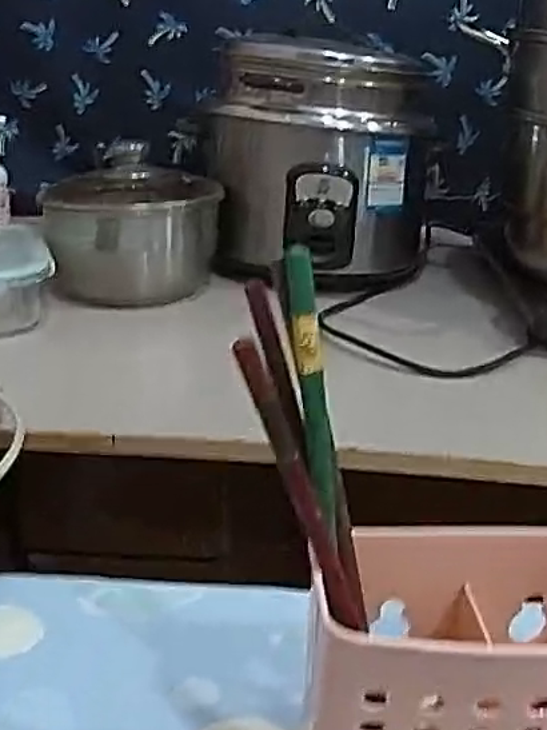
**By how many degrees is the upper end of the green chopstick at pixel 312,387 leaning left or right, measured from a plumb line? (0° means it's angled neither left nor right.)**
left by 12 degrees

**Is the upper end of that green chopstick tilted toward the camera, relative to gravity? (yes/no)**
no

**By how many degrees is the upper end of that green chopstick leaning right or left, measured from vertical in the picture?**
left by 8 degrees

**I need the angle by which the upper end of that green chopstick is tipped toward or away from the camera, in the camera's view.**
toward by 9 degrees

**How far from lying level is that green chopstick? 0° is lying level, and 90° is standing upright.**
71 degrees

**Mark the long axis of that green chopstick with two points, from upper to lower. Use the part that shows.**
290,244 and 331,530

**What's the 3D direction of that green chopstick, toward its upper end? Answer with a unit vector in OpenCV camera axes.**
x=-0.15, y=-0.98, z=-0.11

